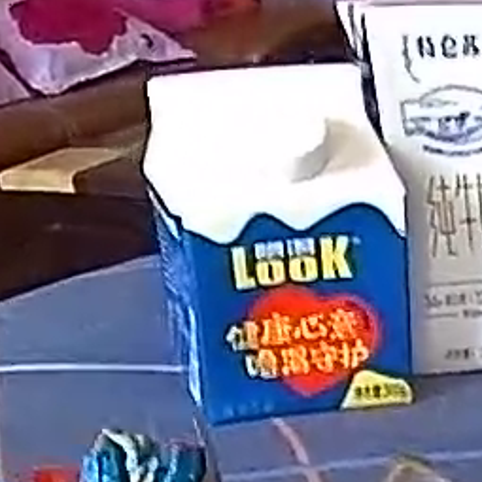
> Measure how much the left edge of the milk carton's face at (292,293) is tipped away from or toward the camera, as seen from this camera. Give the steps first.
Normal (right, down, forward): (0.22, 0.23, -0.95)
Result: Toward by 15 deg.
